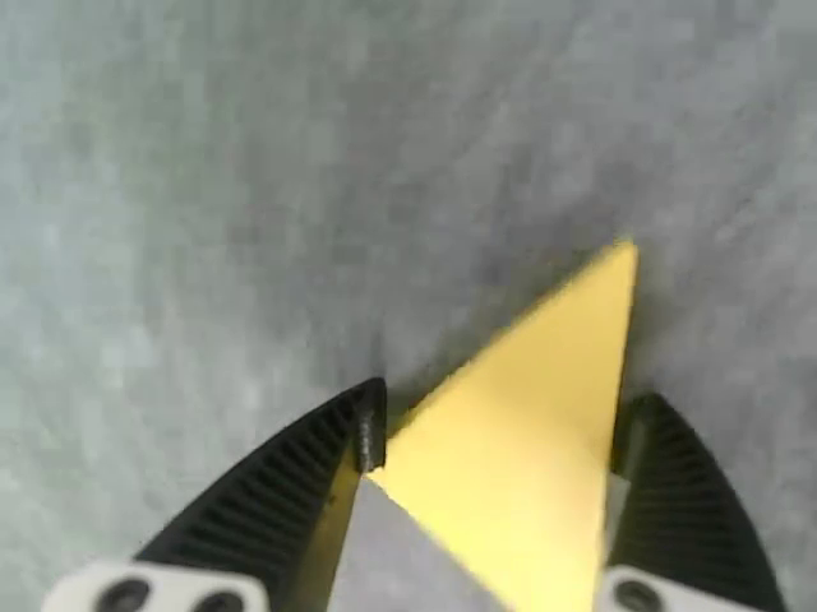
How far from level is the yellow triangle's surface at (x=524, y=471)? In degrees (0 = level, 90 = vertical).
5 deg
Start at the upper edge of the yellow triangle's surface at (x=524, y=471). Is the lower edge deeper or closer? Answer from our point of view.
deeper
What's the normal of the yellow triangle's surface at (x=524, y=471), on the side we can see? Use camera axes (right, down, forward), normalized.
(-0.09, 0.48, -0.87)
